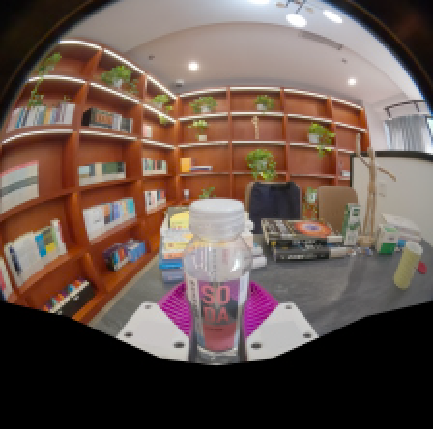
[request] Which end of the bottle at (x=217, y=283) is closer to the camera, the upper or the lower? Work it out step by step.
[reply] Ends: upper (x=218, y=199); lower (x=216, y=362)
Axis, lower to upper (right, down, forward): x=0.01, y=-0.99, z=-0.17
Result: the upper end
